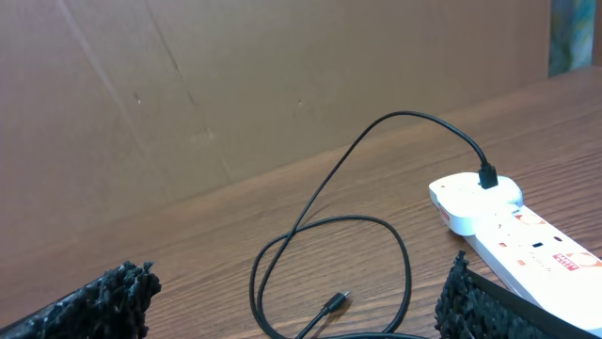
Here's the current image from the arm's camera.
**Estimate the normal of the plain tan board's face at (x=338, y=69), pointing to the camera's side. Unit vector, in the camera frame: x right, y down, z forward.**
(0.03, 0.42, -0.91)

